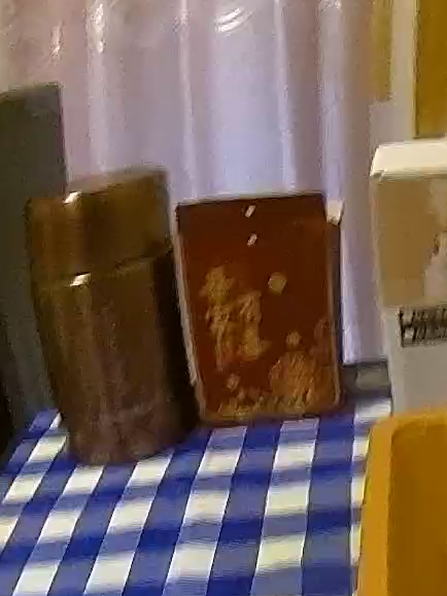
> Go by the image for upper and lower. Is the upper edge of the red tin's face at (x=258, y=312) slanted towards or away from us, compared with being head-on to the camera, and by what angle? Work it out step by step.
Normal (right, down, forward): [-0.18, 0.31, -0.93]
Result: towards us by 19°
